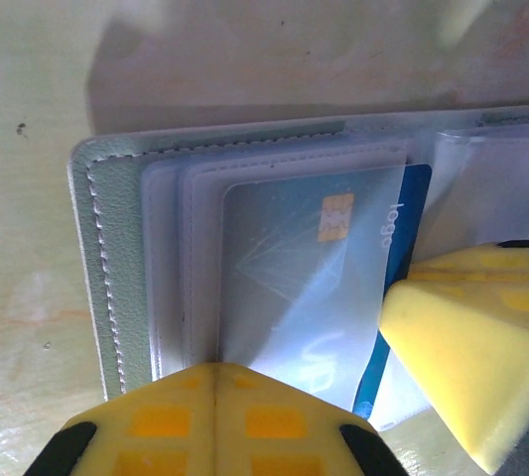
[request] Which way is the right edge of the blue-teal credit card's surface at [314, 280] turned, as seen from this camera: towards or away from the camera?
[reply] away from the camera
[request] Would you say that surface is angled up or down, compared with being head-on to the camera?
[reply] down
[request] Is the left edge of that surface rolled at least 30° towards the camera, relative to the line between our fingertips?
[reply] no
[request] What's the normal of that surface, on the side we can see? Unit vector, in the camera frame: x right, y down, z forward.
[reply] (0.46, 0.40, -0.79)
